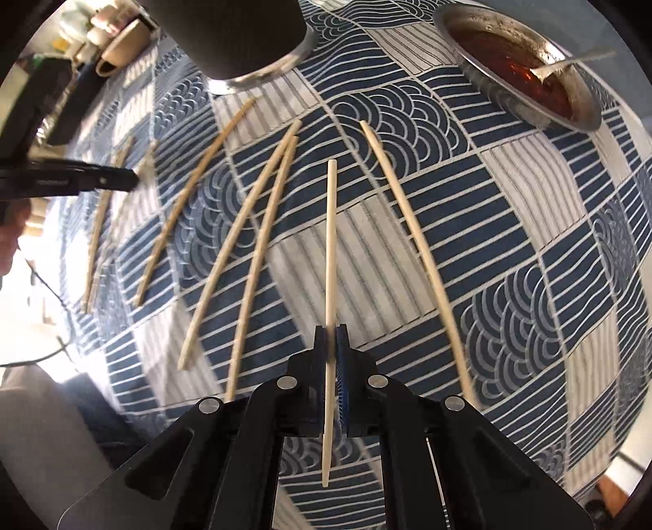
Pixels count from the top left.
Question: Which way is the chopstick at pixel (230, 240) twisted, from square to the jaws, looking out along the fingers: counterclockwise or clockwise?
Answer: clockwise

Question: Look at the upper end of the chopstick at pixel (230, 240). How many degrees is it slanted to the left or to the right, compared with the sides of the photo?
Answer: 25 degrees to the right

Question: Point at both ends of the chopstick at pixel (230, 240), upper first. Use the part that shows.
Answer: (299, 119) and (180, 370)

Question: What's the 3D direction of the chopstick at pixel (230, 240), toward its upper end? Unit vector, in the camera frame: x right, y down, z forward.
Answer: [0.46, -0.89, -0.02]

